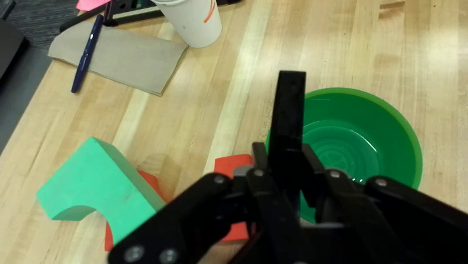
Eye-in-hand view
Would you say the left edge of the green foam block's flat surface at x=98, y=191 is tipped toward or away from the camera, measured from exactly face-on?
away
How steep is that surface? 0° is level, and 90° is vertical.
0°
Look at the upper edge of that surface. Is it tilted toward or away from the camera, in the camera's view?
away
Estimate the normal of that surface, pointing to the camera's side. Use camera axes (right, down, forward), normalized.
x=-0.24, y=-0.34, z=-0.91
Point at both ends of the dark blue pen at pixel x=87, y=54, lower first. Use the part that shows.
x=74, y=93 and x=101, y=15
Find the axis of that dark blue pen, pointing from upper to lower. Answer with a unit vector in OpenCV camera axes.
x=-0.12, y=0.94, z=-0.32
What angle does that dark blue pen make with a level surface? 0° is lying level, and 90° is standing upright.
0°
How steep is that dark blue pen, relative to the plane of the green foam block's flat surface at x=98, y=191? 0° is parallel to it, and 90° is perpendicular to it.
0°
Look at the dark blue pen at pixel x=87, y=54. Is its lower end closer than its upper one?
yes
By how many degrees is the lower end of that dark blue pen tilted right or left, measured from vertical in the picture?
19° left
